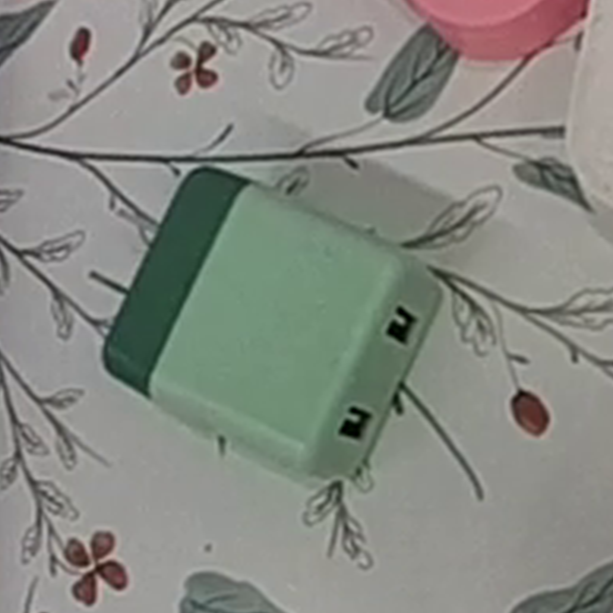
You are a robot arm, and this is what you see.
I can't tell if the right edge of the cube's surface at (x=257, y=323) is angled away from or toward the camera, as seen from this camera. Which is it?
Toward.
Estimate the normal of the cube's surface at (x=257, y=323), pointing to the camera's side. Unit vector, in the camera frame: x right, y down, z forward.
[-0.34, -0.19, -0.92]
